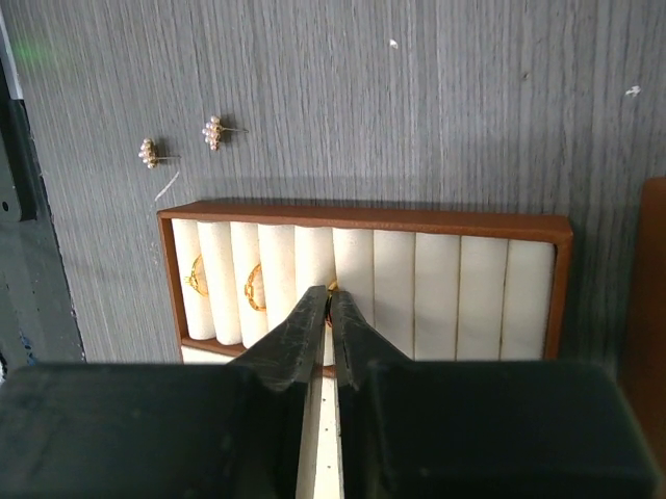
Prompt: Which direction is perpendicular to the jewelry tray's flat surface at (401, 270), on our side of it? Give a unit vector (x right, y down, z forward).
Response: x=-0.40, y=0.29, z=-0.87

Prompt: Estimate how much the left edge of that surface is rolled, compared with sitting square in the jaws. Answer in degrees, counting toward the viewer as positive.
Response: -23

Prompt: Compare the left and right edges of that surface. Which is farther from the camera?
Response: The left edge

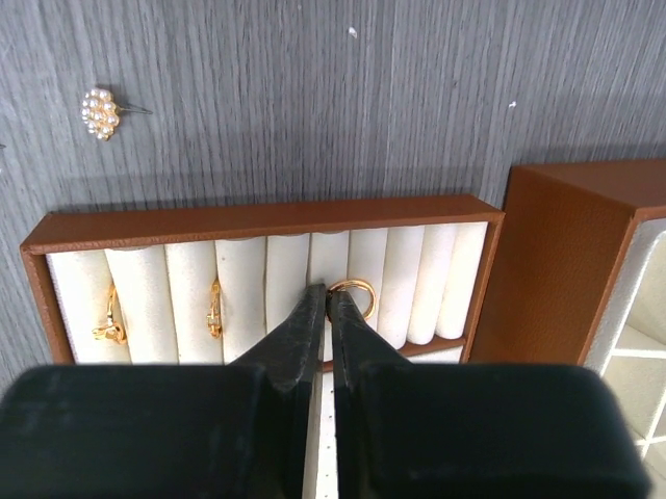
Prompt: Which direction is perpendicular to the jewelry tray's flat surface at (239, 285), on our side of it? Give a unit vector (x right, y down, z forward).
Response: x=0.32, y=0.42, z=-0.85

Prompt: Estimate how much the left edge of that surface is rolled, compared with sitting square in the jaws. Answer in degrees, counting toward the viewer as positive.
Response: 19

